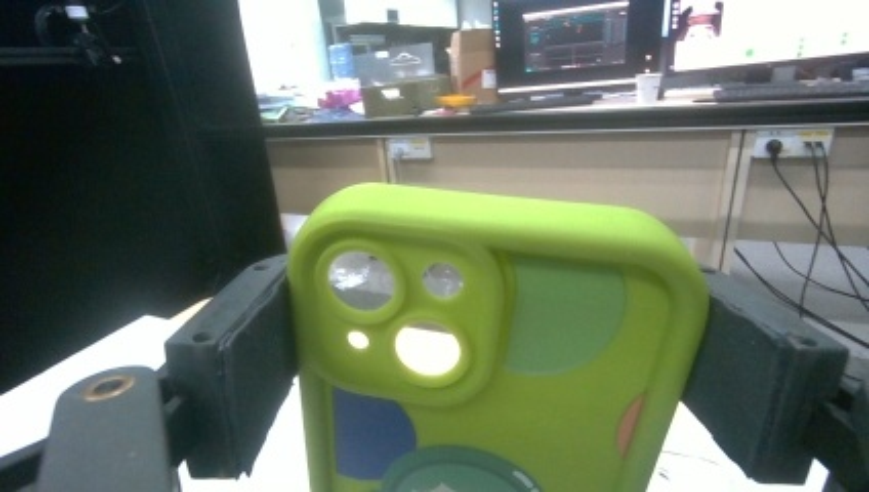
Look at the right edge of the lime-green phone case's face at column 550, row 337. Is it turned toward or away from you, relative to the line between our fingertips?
Toward me.
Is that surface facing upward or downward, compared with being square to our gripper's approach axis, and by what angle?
Downward by 6 deg.
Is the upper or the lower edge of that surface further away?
The lower edge.
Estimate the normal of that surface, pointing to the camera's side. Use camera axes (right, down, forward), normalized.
(-0.14, 0.38, -0.91)
